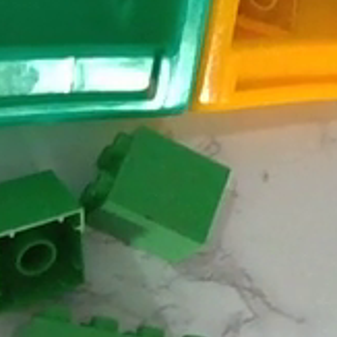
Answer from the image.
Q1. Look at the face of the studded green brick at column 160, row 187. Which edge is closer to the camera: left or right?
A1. Left.

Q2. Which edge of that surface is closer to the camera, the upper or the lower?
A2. Lower.

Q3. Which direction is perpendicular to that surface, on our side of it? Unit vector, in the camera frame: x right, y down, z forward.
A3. x=0.34, y=-0.28, z=-0.90

